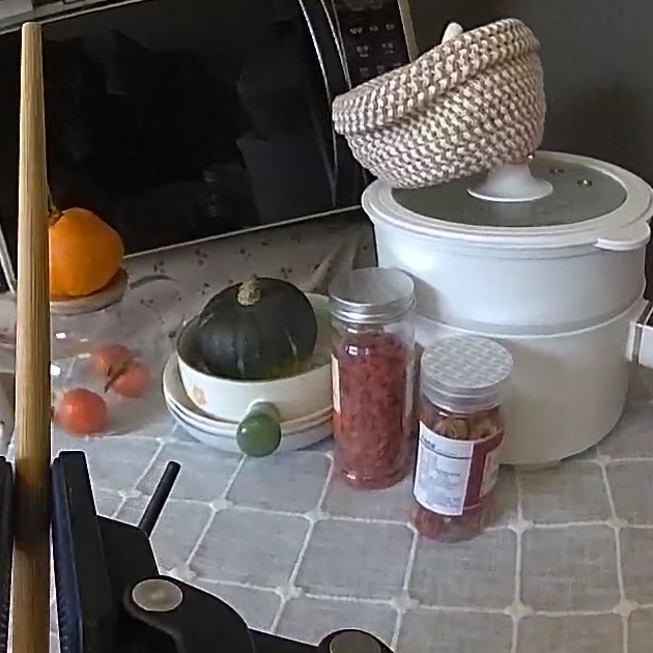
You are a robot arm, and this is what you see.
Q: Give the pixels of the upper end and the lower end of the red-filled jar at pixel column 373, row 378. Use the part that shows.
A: column 368, row 268 and column 371, row 488
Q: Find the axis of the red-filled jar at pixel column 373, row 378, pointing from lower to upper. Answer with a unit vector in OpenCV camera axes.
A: x=-0.07, y=-0.91, z=-0.41
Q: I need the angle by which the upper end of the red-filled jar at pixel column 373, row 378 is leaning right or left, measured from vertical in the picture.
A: left by 1 deg
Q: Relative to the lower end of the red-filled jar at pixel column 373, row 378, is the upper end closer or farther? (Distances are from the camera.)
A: closer
